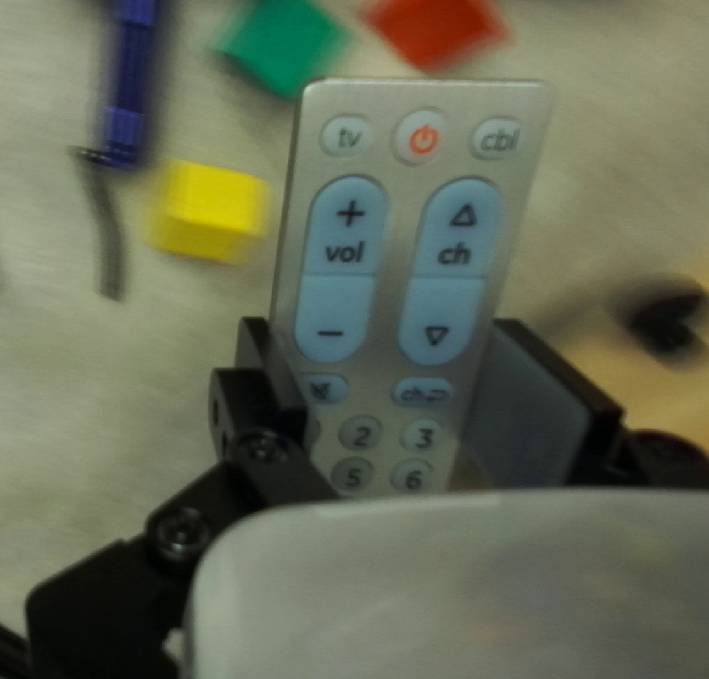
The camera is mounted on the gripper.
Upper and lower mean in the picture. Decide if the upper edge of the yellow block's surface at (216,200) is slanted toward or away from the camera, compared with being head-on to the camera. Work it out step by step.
Normal (right, down, forward): (0.59, -0.09, -0.80)
Result: Away from the camera
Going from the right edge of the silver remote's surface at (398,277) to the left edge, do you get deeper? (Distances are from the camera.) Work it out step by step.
Normal (right, down, forward): (0.28, 0.42, -0.86)
Result: No
